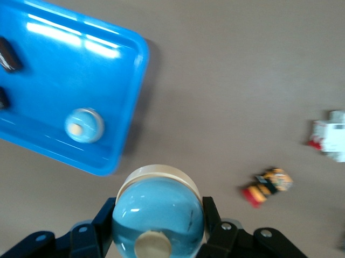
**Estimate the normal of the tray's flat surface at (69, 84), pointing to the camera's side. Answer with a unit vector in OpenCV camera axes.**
[-0.16, 0.20, -0.97]

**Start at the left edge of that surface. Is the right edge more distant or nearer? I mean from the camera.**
nearer

